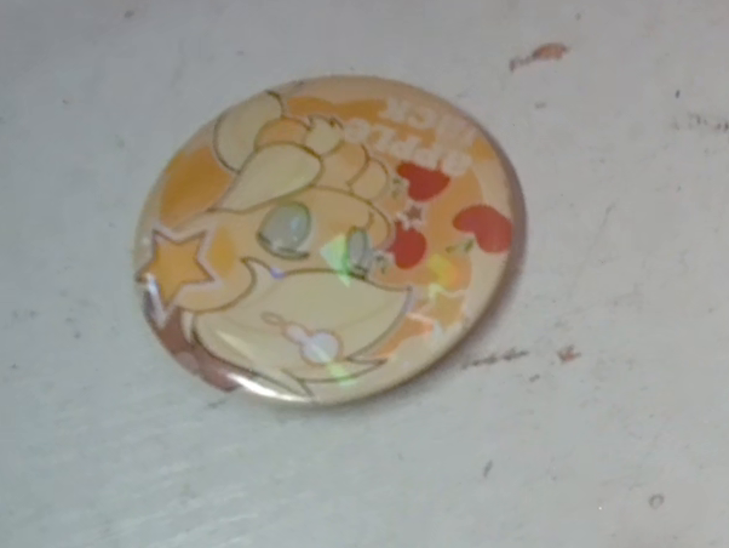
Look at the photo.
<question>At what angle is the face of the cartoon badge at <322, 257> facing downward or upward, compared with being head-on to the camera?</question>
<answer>35 degrees upward</answer>
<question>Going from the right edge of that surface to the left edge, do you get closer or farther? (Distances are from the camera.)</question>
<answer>farther</answer>
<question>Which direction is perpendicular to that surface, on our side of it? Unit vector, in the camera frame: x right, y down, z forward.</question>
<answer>x=-0.28, y=-0.53, z=-0.80</answer>
